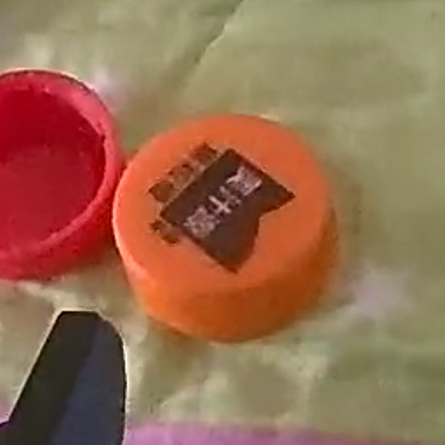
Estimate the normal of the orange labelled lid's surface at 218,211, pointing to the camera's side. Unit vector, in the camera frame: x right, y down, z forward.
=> (-0.15, -0.49, -0.86)
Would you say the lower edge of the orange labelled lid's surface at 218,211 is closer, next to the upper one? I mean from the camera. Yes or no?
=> Yes
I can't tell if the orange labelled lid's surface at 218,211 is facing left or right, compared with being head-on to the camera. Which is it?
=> Left
